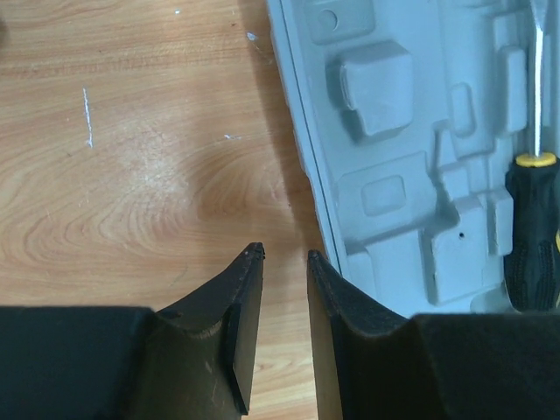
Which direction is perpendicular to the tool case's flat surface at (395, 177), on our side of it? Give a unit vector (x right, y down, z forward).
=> (0.16, 0.22, -0.96)
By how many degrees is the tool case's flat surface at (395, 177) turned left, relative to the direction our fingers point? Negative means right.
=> -13
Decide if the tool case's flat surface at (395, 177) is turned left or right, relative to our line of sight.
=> Right.
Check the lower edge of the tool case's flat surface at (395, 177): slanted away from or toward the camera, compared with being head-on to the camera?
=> Away.
